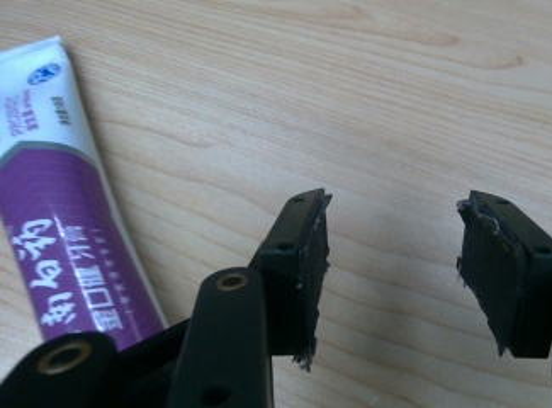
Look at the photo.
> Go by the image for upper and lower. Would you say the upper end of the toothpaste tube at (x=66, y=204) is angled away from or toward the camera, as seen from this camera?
Away from the camera
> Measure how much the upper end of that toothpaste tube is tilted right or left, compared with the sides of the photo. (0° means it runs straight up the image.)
Left by 15°
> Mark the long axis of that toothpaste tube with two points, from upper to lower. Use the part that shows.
(x=21, y=36) and (x=105, y=355)
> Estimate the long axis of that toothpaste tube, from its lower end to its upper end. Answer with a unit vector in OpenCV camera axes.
x=-0.41, y=-0.77, z=0.49
